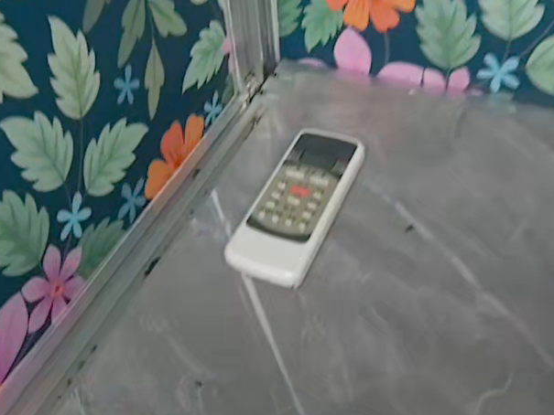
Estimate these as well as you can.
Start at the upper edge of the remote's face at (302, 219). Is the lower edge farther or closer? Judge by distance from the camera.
closer

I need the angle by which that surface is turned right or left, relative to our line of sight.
left by 3°

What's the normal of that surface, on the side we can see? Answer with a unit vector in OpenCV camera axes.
x=-0.07, y=-0.70, z=-0.71

